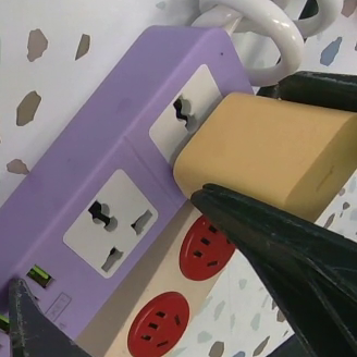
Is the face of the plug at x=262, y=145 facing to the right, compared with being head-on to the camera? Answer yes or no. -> no
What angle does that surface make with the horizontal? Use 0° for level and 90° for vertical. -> 86°
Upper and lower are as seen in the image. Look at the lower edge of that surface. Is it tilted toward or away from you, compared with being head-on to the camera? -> toward
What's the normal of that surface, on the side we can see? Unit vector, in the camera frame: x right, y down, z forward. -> x=-0.33, y=-0.56, z=-0.76
